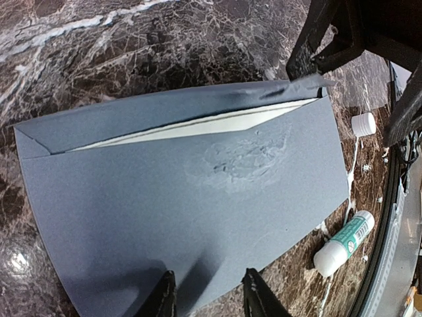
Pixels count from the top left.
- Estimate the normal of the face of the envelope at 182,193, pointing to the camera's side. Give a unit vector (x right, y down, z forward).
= (0.50, -0.10, -0.86)
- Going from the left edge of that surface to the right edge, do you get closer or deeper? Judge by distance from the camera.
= deeper
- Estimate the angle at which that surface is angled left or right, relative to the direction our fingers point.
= right by 33 deg
